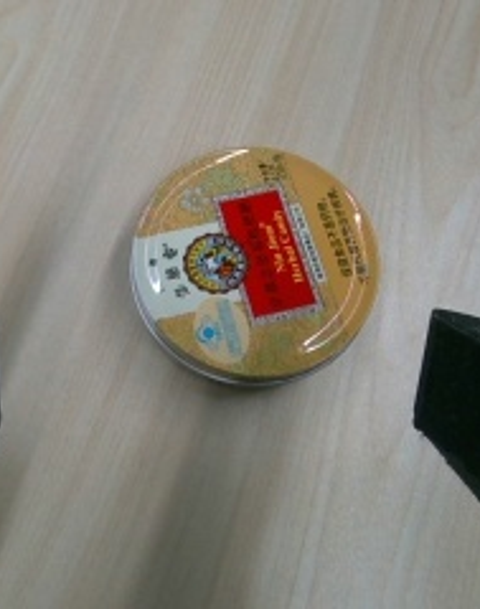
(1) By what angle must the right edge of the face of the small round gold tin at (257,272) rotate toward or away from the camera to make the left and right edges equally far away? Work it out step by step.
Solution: Normal (right, down, forward): [0.13, -0.30, -0.95]
Result: turn it toward the camera by 10 degrees
